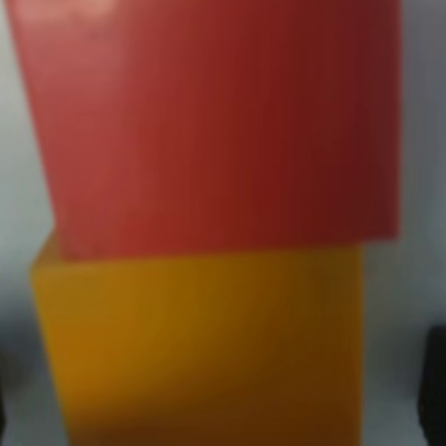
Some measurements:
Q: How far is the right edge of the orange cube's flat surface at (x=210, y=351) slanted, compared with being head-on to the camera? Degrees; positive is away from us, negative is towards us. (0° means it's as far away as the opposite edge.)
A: 4
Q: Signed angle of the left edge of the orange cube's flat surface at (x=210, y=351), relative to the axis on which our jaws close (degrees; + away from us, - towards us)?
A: 0
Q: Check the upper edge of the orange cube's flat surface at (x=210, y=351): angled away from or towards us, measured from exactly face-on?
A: Towards
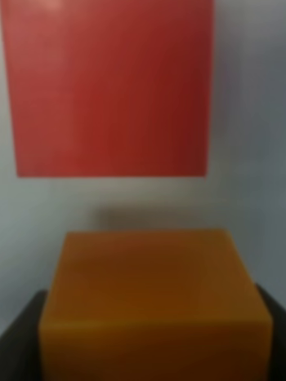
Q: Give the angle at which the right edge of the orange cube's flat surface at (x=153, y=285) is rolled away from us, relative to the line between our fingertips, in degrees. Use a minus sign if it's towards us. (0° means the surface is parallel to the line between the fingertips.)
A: 1
